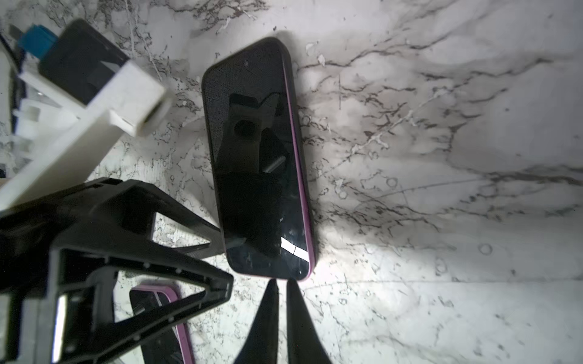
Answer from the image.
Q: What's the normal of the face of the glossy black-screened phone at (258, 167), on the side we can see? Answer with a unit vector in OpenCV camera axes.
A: [-0.35, 0.14, -0.93]
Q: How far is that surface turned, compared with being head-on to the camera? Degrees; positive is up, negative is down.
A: -5
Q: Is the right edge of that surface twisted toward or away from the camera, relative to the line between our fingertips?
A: toward
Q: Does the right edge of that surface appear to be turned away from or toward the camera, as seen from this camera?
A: toward
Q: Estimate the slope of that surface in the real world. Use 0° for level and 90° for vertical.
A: 1°
